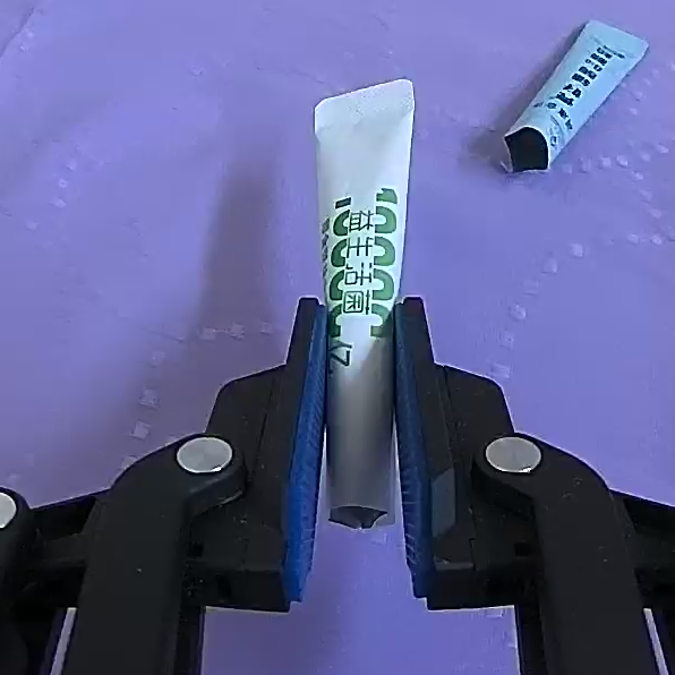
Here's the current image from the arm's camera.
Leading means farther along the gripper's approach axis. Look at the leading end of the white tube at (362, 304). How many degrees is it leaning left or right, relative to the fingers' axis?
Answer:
1 degree right.
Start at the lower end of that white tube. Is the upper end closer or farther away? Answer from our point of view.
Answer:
Farther away.
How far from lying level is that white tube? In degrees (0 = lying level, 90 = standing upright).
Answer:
4 degrees.
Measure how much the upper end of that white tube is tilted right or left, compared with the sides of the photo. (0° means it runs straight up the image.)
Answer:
1 degree right.
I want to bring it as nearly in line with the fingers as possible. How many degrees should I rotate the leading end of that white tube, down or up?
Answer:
Turn it 36 degrees down.
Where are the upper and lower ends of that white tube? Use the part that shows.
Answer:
(366, 80) and (357, 527)
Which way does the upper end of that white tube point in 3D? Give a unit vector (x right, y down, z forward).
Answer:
(0.04, -0.92, 0.40)
